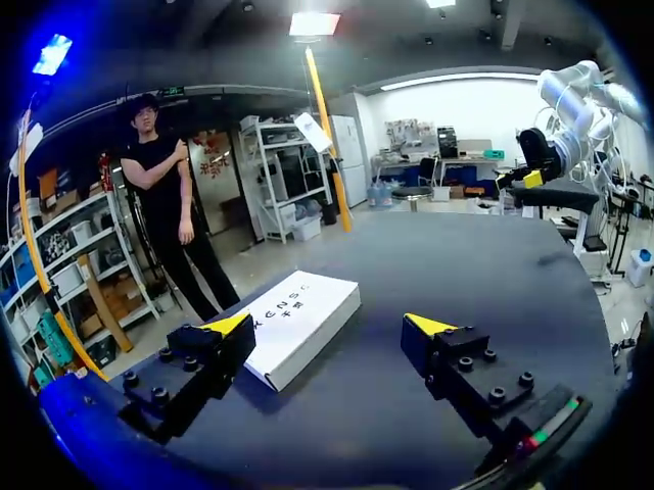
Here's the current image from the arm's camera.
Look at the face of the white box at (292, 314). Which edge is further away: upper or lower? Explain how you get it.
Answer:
Normal (right, down, forward): x=-0.22, y=-0.91, z=-0.35
Result: Upper
